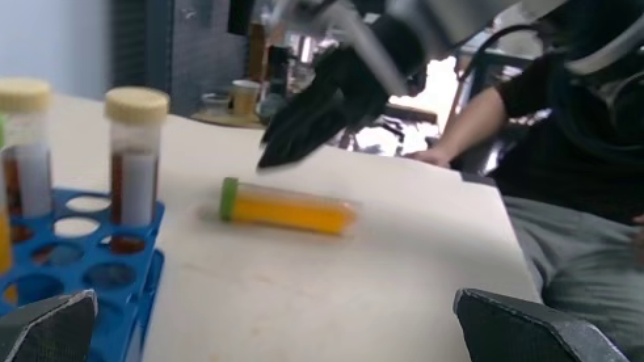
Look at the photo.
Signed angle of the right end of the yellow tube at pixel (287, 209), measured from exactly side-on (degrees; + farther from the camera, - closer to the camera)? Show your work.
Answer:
Ends: right (355, 220); left (220, 198)
Axis, left to right (right, down, forward): (0.97, 0.17, 0.16)
Result: 6
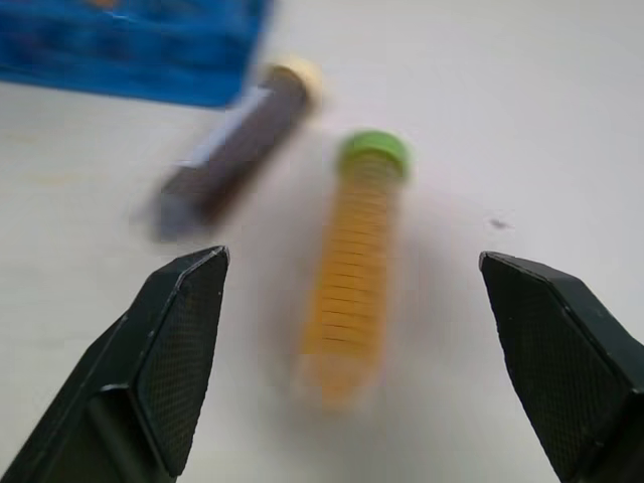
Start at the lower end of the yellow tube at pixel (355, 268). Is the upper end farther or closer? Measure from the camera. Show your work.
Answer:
Ends: upper (372, 130); lower (338, 410)
Axis, lower to upper (right, down, forward): (0.15, -0.81, 0.56)
Result: farther
